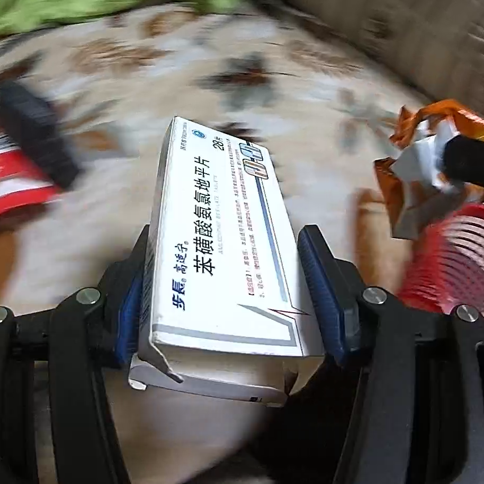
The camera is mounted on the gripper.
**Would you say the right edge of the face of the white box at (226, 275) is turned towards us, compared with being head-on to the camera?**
no

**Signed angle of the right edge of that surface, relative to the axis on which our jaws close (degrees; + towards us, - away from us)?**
-21

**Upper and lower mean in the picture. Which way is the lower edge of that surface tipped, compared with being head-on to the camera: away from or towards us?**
towards us

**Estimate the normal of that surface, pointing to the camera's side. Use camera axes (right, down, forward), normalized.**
(0.39, -0.56, -0.73)

